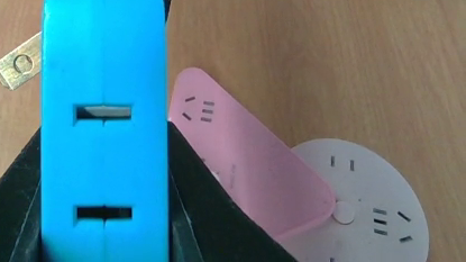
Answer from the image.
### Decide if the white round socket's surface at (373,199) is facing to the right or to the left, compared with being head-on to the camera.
Right.

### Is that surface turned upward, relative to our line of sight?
Yes.

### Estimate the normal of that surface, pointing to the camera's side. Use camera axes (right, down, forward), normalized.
(0.10, -0.31, -0.95)

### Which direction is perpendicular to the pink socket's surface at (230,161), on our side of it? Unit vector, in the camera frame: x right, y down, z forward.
(0.10, -0.41, -0.91)

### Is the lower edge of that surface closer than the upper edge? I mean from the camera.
Yes.

